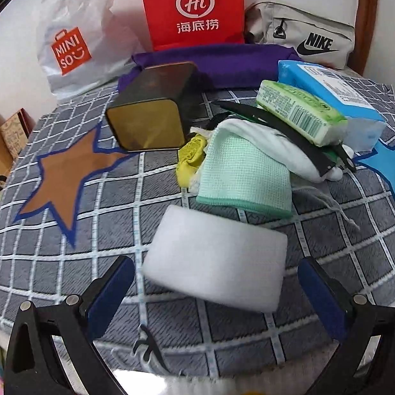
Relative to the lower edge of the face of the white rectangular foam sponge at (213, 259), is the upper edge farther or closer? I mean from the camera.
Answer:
Farther
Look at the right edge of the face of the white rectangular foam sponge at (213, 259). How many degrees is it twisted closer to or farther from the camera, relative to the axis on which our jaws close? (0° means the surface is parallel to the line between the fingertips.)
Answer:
1 deg farther from the camera
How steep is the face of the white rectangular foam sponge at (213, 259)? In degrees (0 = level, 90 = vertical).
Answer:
4 deg
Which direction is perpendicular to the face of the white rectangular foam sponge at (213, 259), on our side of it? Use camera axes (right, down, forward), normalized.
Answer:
x=-0.06, y=-0.52, z=-0.85
